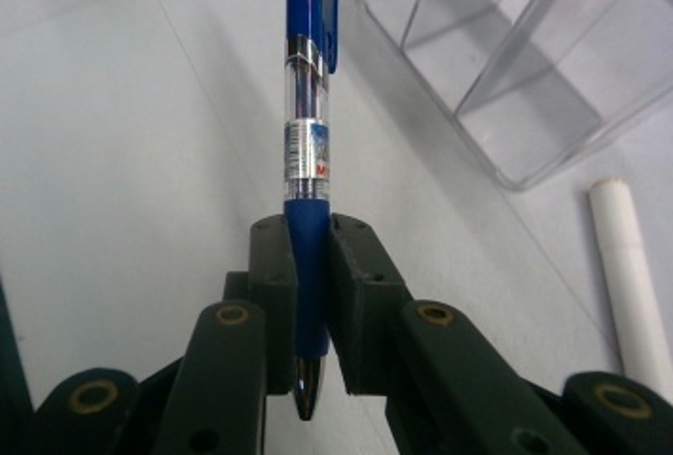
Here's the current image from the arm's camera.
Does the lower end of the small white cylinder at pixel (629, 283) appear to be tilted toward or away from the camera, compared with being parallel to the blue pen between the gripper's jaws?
toward the camera
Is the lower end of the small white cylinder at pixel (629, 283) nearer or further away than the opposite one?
nearer
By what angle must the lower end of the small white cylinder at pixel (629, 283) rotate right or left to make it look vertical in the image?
turn it 12 degrees left
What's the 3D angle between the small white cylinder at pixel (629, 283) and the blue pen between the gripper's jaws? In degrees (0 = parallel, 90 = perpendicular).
20 degrees
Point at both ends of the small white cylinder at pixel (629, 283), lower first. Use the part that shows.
(654, 399) and (607, 178)
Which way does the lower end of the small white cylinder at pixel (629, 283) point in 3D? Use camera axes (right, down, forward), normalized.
x=-0.02, y=0.95, z=-0.30
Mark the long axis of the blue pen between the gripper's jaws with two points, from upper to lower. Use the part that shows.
(306, 0) and (311, 420)
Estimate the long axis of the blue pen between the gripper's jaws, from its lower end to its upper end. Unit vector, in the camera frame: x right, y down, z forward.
x=-0.01, y=-1.00, z=-0.05
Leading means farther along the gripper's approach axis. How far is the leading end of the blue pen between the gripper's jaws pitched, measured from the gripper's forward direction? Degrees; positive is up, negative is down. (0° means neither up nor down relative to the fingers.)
75
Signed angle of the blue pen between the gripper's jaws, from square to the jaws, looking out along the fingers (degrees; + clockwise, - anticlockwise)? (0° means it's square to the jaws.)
-1
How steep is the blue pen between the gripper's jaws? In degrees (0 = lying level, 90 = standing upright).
21 degrees
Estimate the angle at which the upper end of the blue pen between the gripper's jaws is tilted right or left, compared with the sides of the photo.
1 degree left
